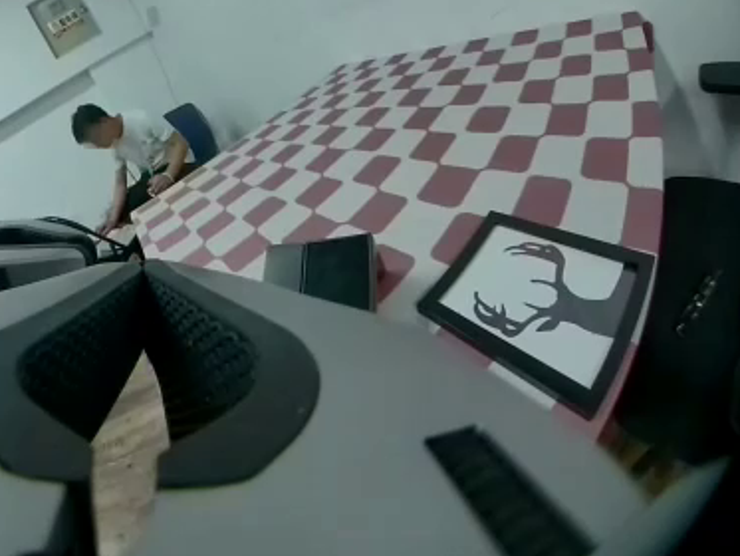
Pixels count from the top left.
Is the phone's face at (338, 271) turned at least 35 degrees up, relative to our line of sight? no
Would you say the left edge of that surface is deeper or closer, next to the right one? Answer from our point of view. deeper
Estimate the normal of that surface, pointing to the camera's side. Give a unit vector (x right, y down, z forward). x=-0.20, y=-0.26, z=-0.95
